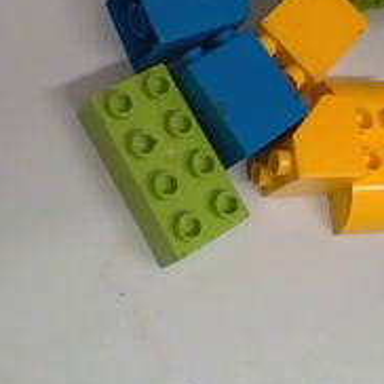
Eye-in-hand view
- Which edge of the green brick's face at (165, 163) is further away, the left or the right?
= right
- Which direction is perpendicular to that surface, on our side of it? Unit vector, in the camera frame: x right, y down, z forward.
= (0.29, -0.17, -0.94)
